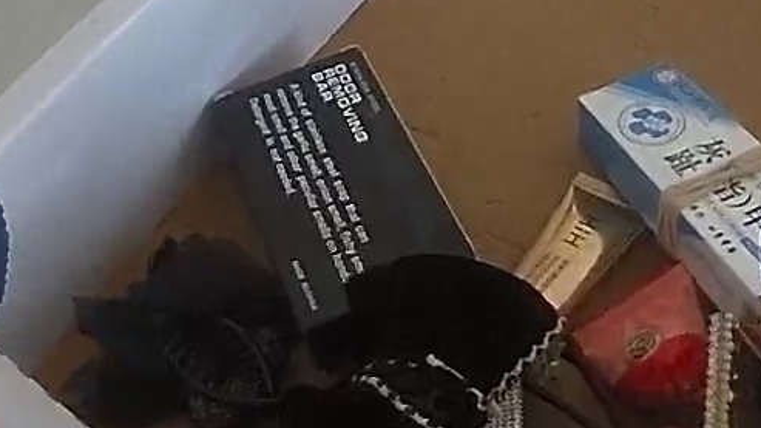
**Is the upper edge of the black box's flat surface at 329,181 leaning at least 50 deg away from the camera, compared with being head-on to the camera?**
No.

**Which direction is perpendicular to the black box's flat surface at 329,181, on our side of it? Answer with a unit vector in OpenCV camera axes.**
x=-0.13, y=-0.51, z=-0.85

